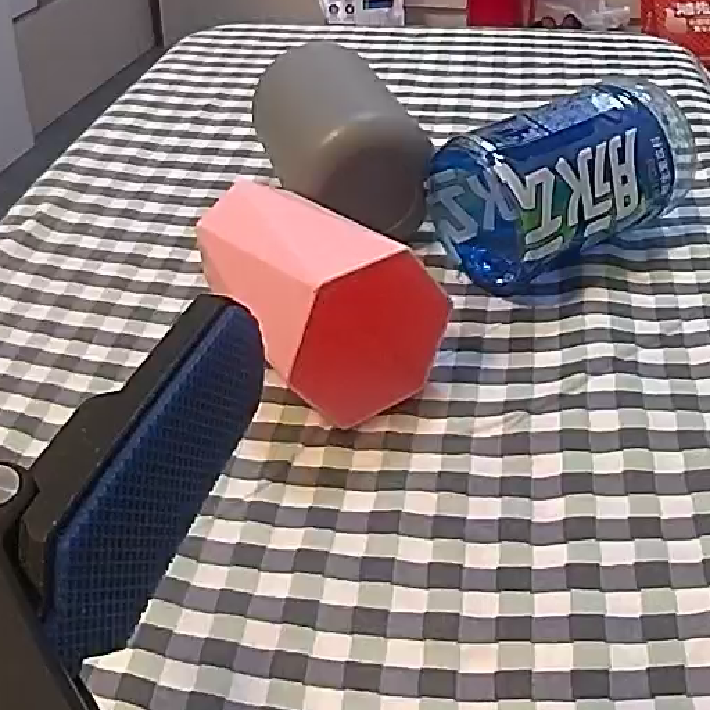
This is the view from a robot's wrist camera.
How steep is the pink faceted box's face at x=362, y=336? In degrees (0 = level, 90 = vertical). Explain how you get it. Normal (right, down, forward): (0.55, 0.42, -0.73)
Up: (-0.10, -0.76, -0.64)
Result: 85 deg
